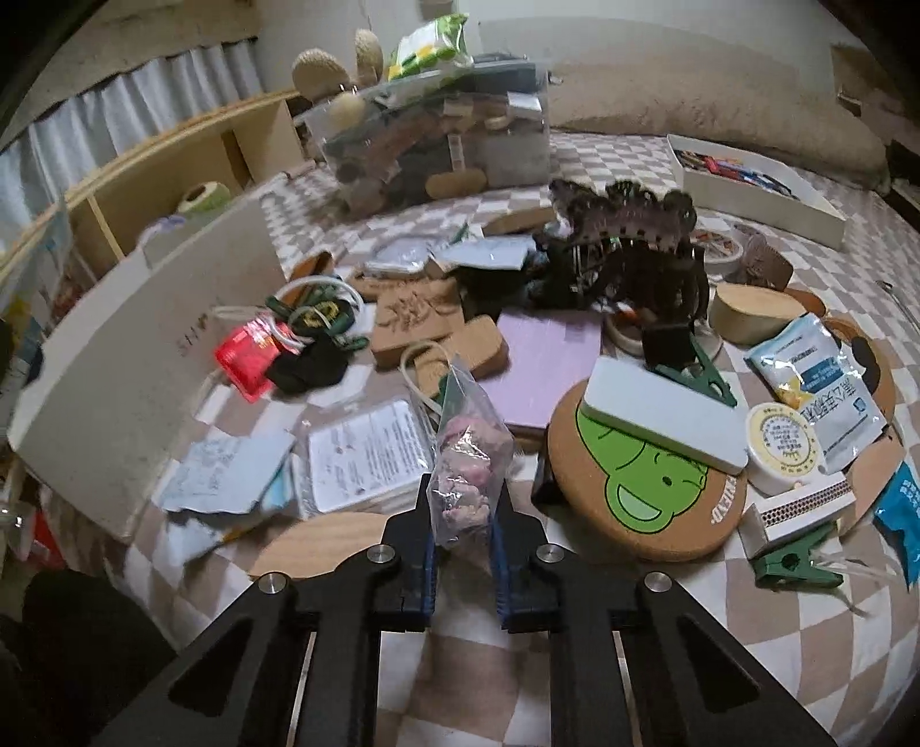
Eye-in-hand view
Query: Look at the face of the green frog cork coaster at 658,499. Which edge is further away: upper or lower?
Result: The upper edge
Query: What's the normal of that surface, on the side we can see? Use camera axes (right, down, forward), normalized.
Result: (0.01, -0.73, -0.69)
